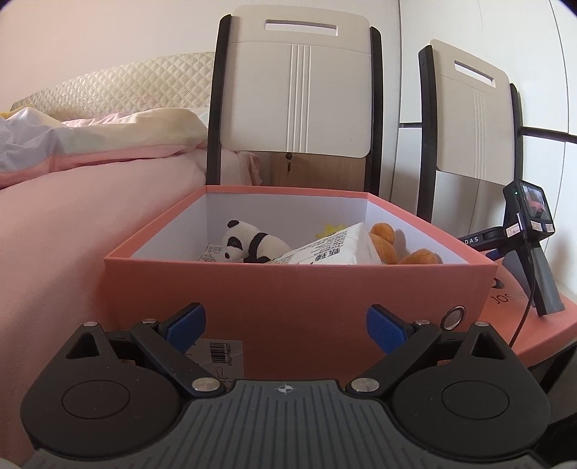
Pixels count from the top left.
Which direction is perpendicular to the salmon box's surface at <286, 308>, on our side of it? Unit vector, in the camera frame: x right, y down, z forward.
(0.08, 0.31, -0.95)
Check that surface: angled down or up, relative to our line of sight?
Down.
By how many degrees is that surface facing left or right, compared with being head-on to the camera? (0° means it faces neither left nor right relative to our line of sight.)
Right by 5 deg.
